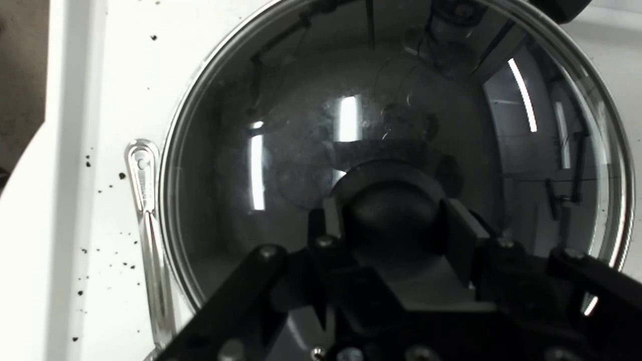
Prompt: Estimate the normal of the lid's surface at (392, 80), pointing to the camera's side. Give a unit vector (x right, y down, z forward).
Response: [-0.07, 0.06, -1.00]

